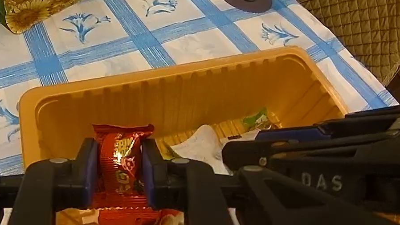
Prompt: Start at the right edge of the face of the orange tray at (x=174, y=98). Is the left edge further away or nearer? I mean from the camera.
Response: Nearer.

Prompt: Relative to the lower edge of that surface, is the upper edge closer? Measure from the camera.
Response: Yes.

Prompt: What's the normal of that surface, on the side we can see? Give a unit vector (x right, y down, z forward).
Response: x=0.44, y=0.59, z=-0.68

